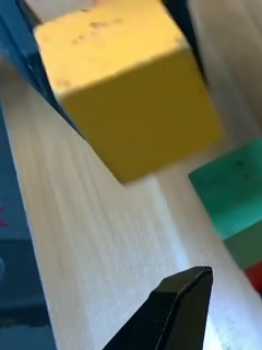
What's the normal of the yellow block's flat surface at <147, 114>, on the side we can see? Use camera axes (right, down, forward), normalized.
(0.14, 0.58, -0.81)
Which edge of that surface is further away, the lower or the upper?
lower
